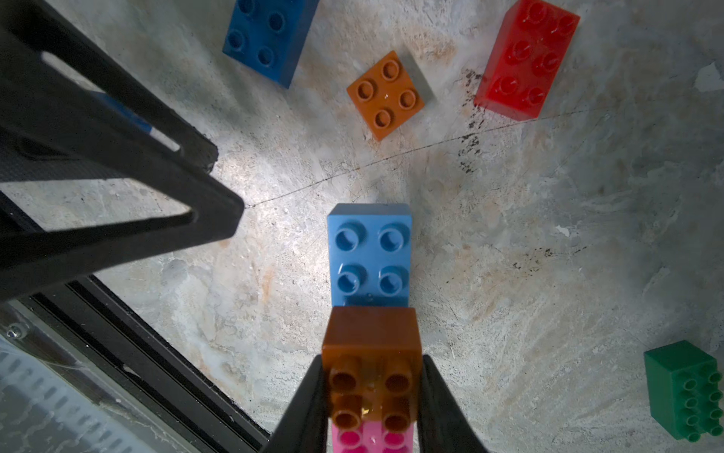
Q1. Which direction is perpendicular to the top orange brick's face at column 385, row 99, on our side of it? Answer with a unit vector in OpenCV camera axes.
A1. (0.01, 0.28, -0.96)

